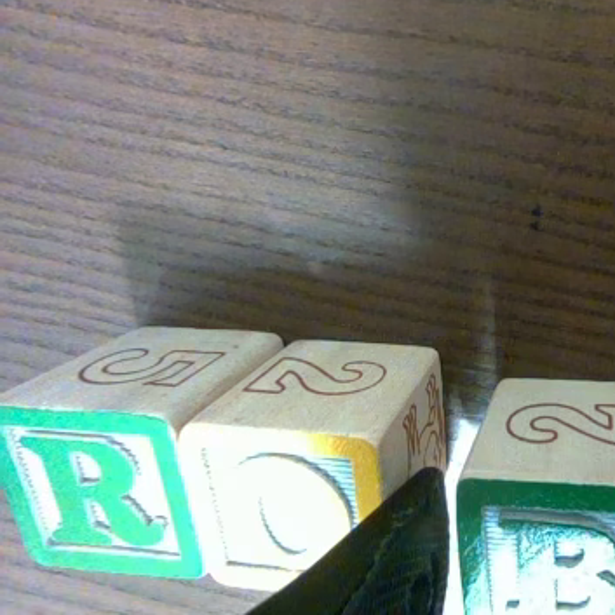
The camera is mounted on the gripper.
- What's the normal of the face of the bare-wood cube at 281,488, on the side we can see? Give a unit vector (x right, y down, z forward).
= [-0.47, 0.28, -0.84]
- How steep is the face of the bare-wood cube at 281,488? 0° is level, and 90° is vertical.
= 4 deg
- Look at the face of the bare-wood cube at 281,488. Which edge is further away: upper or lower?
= lower
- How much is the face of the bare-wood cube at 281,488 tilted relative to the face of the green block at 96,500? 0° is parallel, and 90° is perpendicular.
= 1 deg
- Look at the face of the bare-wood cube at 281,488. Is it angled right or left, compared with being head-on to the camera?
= left
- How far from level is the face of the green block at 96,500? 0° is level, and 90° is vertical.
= 3 deg
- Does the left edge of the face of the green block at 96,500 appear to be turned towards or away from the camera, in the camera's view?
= away
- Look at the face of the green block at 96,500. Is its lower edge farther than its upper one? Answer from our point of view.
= yep
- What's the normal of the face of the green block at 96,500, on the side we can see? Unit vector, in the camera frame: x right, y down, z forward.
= [-0.46, 0.30, -0.84]
